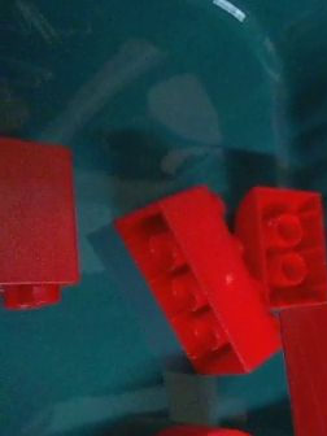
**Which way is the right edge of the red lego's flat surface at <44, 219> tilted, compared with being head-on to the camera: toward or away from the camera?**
away

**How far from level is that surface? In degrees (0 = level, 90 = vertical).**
1 deg

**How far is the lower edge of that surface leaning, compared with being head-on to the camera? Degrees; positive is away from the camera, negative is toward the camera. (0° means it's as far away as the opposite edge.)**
-12

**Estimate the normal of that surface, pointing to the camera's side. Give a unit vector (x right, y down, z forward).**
x=0.41, y=-0.20, z=-0.89

